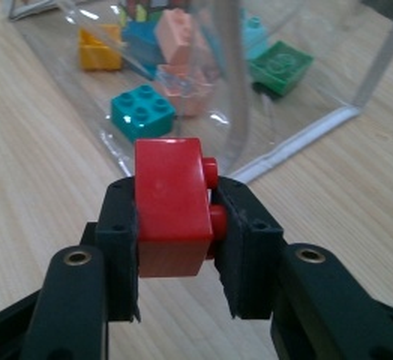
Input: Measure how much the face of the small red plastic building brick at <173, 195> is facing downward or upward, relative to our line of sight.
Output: 30 degrees up
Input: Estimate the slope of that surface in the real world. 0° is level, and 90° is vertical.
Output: 8 degrees
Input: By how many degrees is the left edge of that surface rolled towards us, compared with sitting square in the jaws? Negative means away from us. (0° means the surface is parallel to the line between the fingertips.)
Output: -2
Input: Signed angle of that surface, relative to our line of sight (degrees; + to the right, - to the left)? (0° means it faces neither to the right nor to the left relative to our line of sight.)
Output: 3
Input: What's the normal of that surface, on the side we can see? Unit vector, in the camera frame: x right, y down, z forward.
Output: (0.10, -0.54, -0.84)
